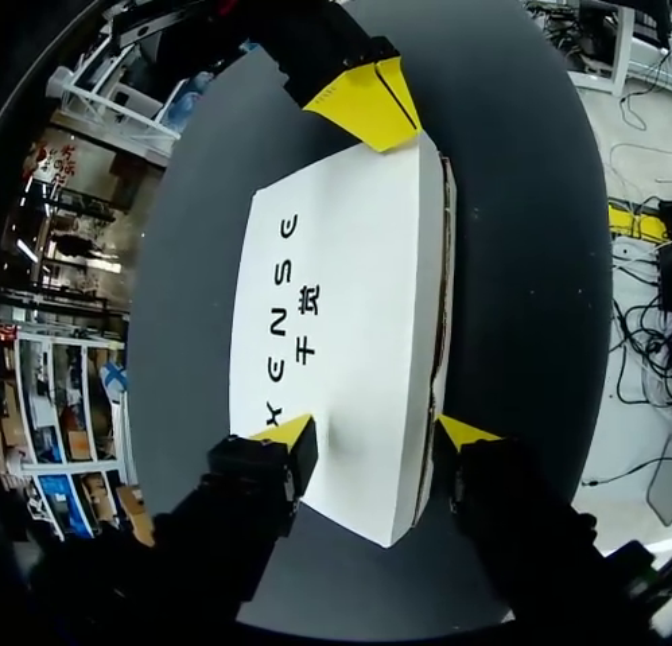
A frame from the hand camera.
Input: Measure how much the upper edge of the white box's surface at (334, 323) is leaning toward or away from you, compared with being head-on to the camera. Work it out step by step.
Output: Normal (right, down, forward): [-0.66, -0.08, -0.74]
Result: 6° away
